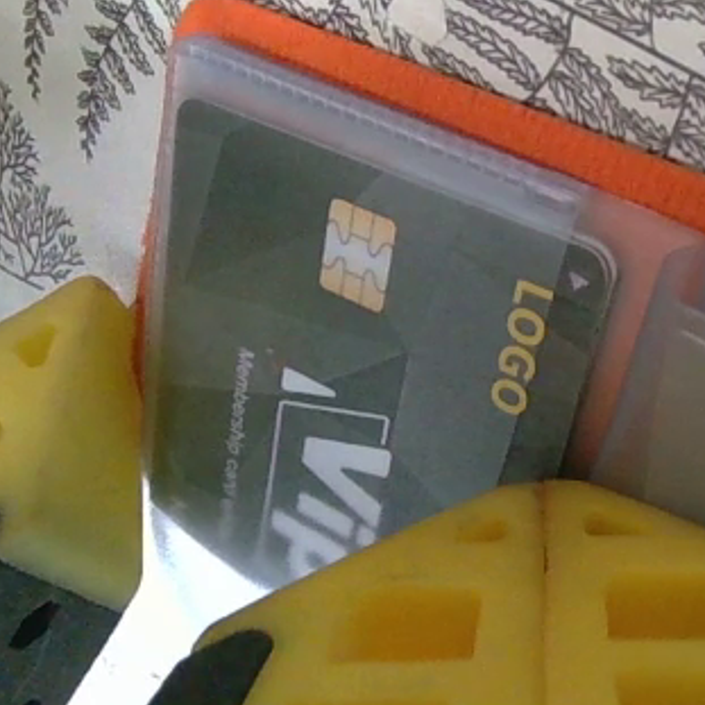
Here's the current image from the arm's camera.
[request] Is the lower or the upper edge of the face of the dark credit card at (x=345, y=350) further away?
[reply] Lower.
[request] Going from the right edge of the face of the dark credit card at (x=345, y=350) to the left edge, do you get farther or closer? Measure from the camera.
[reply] Farther.
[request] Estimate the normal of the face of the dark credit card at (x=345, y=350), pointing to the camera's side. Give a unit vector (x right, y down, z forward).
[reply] x=-0.58, y=0.40, z=-0.71
